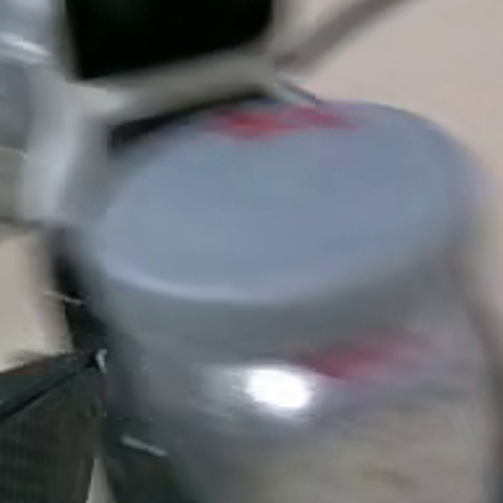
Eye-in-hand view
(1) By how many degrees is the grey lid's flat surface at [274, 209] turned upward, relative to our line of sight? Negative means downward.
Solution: 57
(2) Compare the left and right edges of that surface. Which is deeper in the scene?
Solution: the left edge
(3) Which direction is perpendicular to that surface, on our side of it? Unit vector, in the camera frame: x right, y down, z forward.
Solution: (-0.20, -0.80, -0.57)
